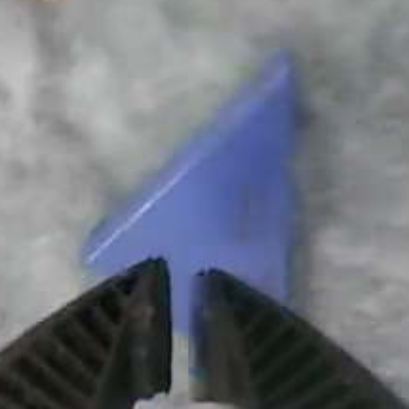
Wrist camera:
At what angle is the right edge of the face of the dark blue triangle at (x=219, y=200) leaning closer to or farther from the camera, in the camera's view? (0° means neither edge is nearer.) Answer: closer to the camera by 4°
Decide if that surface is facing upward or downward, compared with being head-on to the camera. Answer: downward
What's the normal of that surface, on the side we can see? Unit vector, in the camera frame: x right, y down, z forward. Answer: (-0.07, 0.51, -0.86)
